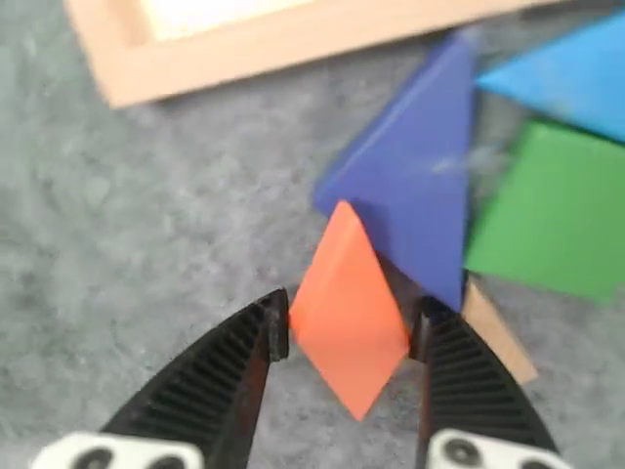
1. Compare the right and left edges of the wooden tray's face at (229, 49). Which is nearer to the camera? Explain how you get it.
Normal (right, down, forward): x=-0.09, y=0.48, z=-0.87
Result: The right edge.
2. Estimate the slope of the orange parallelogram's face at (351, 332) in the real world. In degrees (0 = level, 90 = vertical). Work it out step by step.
Normal (right, down, forward): x=0.06, y=0.42, z=-0.91
Up: x=-0.08, y=0.46, z=-0.89
Result: 9 degrees.
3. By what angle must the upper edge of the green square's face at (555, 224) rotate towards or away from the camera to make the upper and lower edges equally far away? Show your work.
Normal (right, down, forward): x=-0.13, y=0.48, z=-0.87
Result: Turn it 29 degrees away from the camera.
